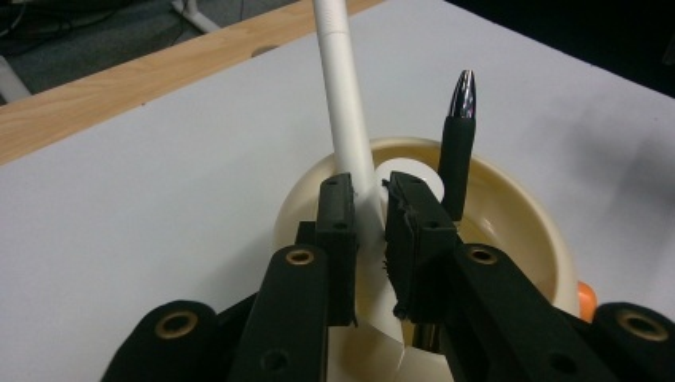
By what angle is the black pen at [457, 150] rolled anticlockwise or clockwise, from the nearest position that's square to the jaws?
2 deg clockwise
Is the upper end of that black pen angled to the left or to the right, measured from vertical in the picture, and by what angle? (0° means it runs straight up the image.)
5 deg right
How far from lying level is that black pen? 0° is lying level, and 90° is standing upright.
48 deg
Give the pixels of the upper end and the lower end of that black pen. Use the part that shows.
[464, 70] and [450, 225]
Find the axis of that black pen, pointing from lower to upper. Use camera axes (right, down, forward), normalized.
(0.04, -0.99, -0.16)
